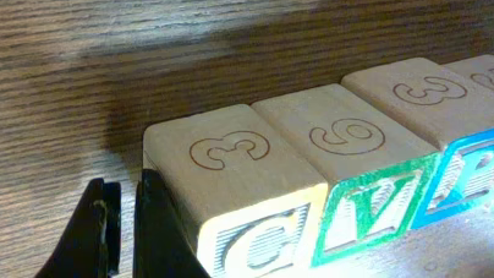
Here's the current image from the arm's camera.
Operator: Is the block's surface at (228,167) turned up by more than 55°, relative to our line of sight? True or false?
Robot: false
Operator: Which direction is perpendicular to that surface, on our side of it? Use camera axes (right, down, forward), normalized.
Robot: x=0.12, y=-0.73, z=-0.68
